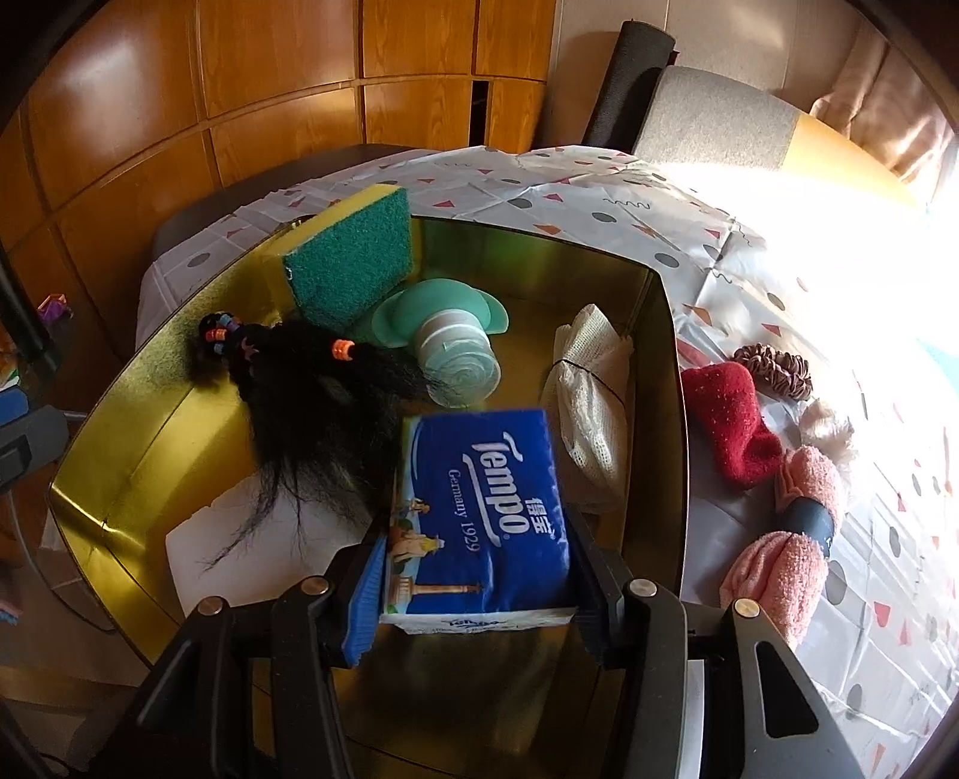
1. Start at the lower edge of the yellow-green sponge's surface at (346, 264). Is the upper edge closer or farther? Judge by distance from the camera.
closer
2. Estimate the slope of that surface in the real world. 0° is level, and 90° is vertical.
87°
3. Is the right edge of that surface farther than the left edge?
yes
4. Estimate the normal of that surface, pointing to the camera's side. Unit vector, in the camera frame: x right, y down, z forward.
[0.87, 0.36, -0.32]
